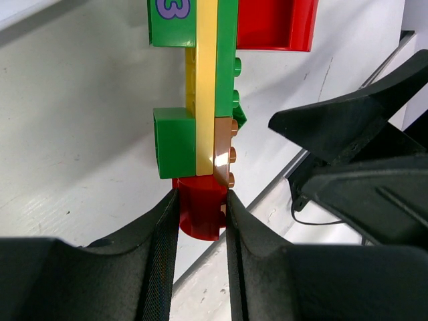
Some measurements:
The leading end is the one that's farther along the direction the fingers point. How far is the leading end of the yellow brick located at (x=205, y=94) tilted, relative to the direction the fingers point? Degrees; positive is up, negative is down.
63
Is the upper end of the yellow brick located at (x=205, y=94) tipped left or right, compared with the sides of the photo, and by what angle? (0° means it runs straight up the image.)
0°.
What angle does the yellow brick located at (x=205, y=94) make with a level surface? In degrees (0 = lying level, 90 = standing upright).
1°.
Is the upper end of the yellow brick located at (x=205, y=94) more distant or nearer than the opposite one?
Nearer.
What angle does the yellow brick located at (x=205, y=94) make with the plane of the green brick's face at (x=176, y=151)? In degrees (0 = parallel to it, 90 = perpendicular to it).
4°.
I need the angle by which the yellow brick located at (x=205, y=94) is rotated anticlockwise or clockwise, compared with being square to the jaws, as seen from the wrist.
0°.
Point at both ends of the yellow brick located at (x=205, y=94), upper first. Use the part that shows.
(x=206, y=0) and (x=205, y=175)
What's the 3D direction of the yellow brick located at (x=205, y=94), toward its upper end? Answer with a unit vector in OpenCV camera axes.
[0.01, -0.92, -0.39]
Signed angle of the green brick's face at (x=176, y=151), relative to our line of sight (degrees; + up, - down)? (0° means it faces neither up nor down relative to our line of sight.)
-17
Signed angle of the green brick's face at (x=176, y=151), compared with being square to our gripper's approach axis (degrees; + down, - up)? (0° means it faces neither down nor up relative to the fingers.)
-31
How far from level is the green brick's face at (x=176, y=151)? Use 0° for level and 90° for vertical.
32°.
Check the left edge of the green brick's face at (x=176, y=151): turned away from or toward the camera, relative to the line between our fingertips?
Toward the camera.
